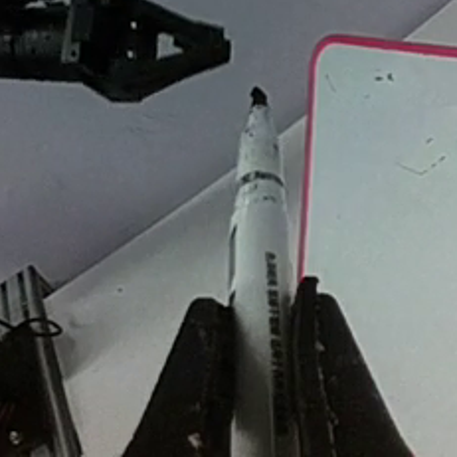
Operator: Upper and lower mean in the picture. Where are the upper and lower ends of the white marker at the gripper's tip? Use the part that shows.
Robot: (263, 89) and (259, 456)
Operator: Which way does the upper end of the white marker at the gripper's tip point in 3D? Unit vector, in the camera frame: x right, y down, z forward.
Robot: (0.05, -0.74, 0.67)
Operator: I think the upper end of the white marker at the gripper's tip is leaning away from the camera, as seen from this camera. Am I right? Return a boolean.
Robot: True
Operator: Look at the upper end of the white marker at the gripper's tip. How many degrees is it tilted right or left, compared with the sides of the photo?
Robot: Right by 1°.
